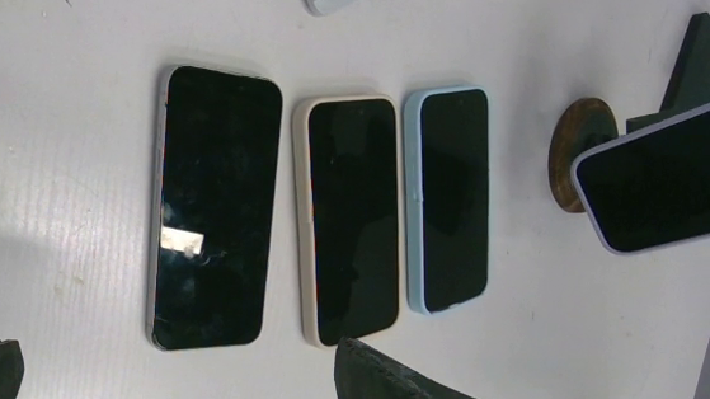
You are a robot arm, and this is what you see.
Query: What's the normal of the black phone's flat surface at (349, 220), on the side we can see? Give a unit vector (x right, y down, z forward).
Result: [0.71, 0.03, -0.70]
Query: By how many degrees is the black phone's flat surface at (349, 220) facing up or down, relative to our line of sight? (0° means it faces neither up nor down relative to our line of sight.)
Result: Down by 5 degrees
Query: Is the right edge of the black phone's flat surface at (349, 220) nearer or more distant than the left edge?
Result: More distant
